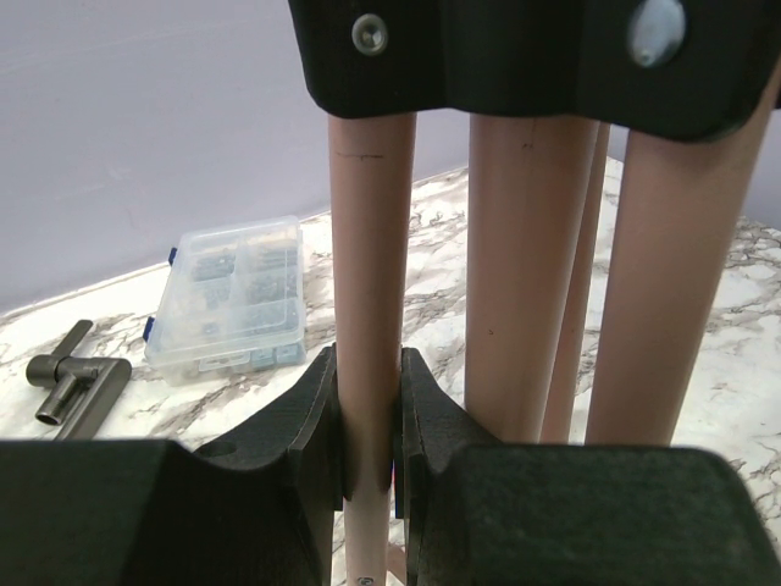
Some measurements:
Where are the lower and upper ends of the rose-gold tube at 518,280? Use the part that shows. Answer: 502,440 and 533,115
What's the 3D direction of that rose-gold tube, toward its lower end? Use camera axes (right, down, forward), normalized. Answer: [0.04, 0.88, 0.47]
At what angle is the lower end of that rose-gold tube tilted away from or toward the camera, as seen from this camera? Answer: 29 degrees away from the camera
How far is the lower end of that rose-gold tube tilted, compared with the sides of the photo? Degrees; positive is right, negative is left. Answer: -5
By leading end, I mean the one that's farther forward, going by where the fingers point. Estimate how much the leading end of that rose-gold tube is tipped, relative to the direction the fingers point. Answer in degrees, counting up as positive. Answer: 69
